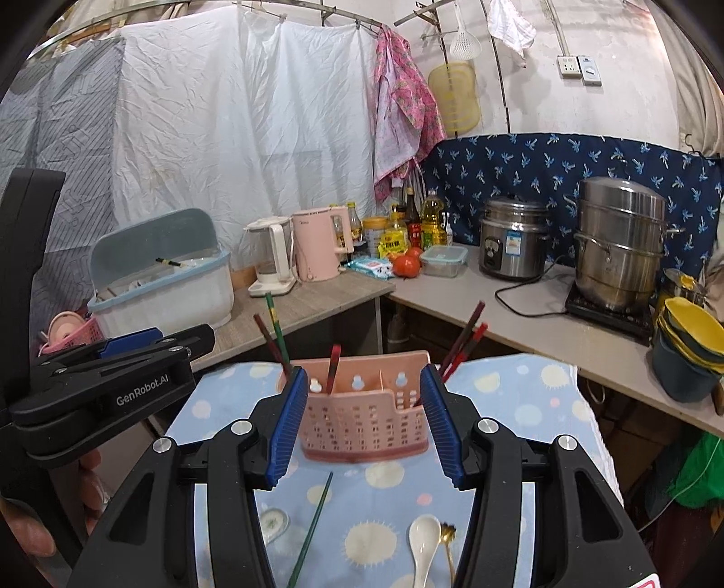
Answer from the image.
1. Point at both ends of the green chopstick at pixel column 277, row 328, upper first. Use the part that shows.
column 267, row 292 and column 287, row 364
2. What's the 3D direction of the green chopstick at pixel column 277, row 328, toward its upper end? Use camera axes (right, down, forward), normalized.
[-0.23, -0.97, -0.08]
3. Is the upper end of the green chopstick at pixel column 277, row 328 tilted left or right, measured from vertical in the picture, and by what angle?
16 degrees left
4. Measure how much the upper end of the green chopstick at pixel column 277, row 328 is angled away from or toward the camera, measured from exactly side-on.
7 degrees toward the camera
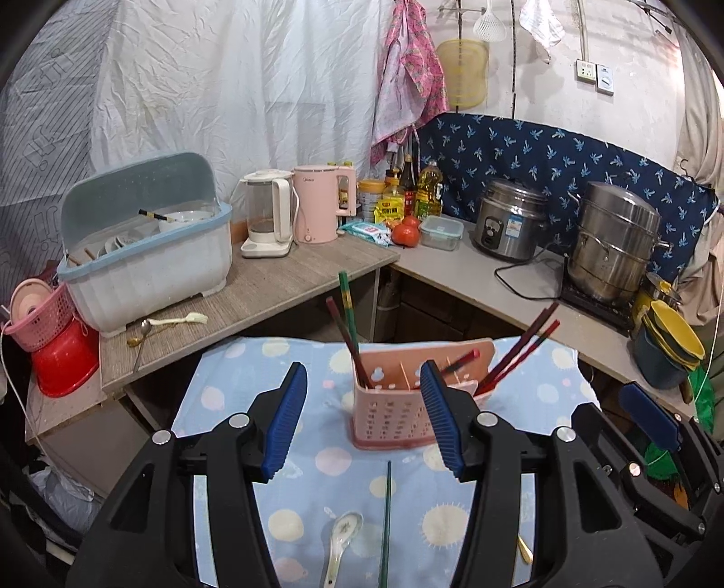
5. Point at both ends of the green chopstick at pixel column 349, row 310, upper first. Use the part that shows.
column 341, row 270 and column 356, row 351
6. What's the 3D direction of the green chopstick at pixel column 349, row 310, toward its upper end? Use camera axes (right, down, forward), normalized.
[-0.16, -0.95, -0.26]
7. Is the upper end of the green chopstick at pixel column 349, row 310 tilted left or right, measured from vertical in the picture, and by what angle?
10 degrees left
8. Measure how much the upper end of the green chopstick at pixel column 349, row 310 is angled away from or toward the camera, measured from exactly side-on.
19 degrees toward the camera
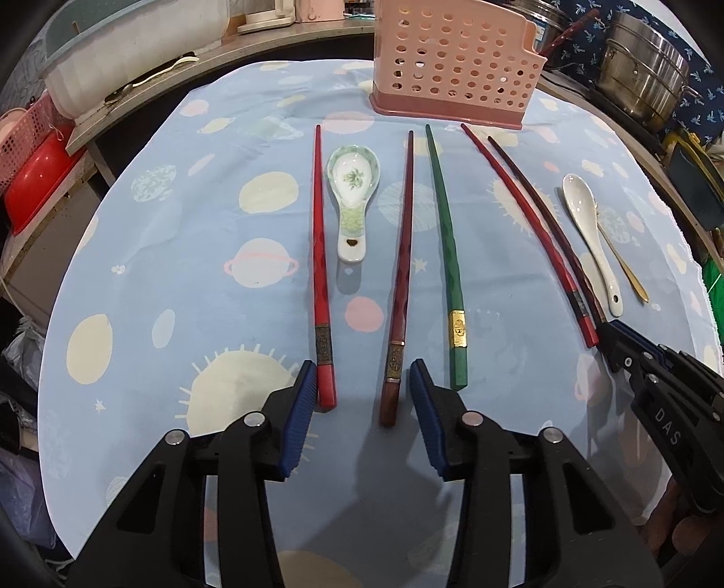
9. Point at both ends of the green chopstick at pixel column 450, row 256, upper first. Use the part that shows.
column 426, row 125 and column 459, row 390
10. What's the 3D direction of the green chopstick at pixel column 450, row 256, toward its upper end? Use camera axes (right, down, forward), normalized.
[0.08, -0.87, 0.48]
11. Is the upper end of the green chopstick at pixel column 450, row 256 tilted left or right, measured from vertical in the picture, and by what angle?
7 degrees left
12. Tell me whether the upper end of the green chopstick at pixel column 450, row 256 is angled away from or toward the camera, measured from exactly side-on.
away from the camera
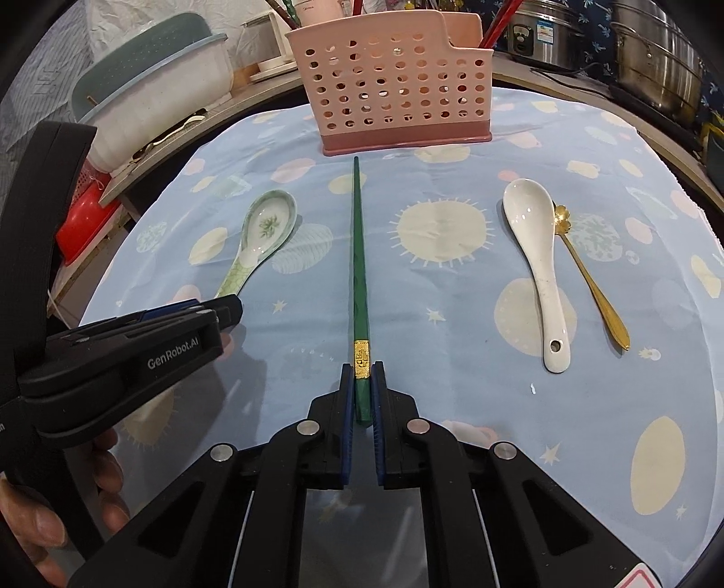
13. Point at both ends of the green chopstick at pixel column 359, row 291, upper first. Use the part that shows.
column 356, row 156 and column 364, row 426
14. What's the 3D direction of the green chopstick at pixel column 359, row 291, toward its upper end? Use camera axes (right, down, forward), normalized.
[-0.03, -0.78, 0.62]
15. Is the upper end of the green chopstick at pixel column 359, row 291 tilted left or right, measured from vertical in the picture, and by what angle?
2 degrees left
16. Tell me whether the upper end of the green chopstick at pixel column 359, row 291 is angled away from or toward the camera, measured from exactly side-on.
away from the camera
